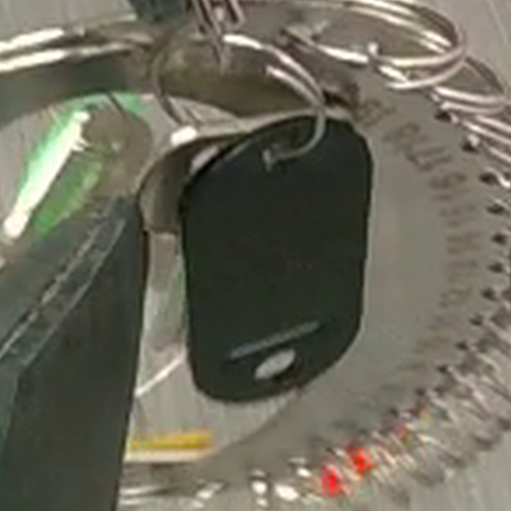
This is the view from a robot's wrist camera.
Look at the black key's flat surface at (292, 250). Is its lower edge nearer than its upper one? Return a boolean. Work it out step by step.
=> Normal (right, down, forward): [0.17, 0.79, -0.59]
Result: False
